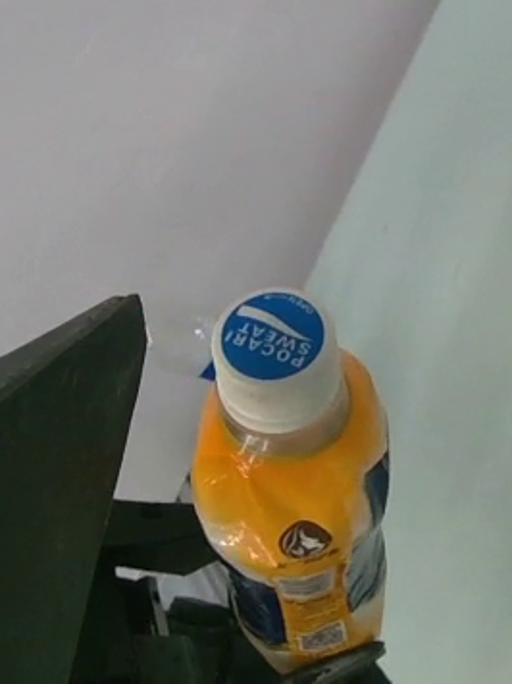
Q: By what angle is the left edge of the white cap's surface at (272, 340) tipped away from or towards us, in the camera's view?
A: 1 degree away from us
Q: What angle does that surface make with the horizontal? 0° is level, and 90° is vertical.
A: 55 degrees
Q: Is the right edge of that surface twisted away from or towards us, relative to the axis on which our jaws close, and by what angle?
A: 6 degrees away from us
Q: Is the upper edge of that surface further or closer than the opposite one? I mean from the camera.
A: further
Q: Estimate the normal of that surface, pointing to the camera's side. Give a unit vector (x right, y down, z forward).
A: [-0.03, -0.43, -0.90]
